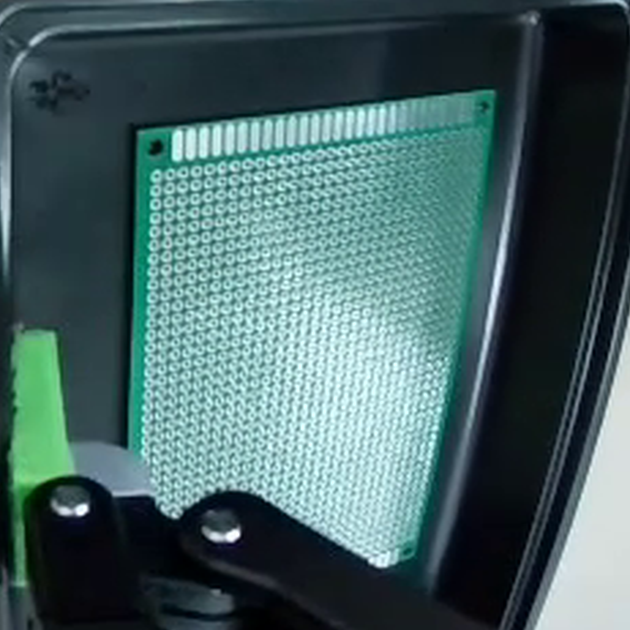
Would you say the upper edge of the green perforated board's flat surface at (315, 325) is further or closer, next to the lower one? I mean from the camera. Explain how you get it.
Normal (right, down, forward): (0.50, 0.43, -0.75)
Result: Closer
